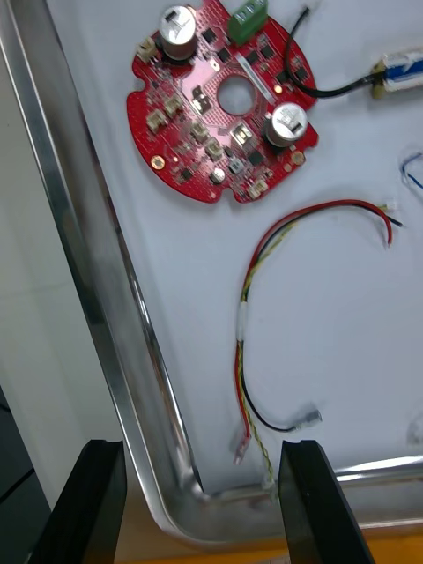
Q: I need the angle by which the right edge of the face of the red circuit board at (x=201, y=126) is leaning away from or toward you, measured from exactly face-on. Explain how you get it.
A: Normal (right, down, forward): (0.07, 0.15, -0.99)
Result: away by 2 degrees
